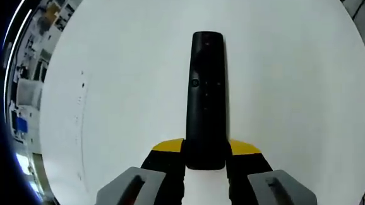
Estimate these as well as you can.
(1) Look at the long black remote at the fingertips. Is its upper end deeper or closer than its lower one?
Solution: Deeper
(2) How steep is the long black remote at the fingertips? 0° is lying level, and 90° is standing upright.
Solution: 2°
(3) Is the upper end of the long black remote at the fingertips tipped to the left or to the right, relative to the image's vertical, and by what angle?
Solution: 1° to the right
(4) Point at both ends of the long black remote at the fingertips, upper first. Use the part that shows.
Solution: (209, 31) and (206, 170)
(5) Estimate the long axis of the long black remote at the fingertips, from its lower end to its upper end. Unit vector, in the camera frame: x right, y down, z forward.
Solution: x=0.08, y=-0.98, z=0.17
